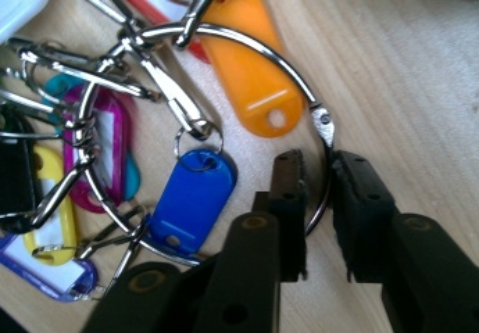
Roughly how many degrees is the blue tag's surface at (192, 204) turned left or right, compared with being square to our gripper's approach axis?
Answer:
4° left
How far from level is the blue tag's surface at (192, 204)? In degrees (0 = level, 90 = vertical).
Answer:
1°
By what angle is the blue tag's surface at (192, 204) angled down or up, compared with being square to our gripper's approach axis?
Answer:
1° down
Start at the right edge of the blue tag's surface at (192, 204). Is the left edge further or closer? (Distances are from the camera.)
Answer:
Further
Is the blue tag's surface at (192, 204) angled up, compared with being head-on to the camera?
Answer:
No
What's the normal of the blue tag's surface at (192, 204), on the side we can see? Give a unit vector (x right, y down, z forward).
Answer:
[-0.23, 0.32, -0.92]
